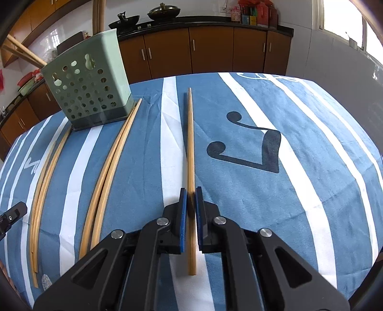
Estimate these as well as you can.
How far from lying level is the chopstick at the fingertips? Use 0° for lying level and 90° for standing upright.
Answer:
1°
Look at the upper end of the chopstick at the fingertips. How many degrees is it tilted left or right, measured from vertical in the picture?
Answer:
0°
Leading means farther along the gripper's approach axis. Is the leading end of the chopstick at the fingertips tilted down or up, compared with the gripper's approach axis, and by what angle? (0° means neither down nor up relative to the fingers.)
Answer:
37° up
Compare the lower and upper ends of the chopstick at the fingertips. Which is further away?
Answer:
the upper end
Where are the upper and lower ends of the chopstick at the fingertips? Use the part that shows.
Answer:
(190,87) and (191,275)
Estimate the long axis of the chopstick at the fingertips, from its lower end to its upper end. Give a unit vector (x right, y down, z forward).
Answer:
(-0.01, -0.79, 0.62)
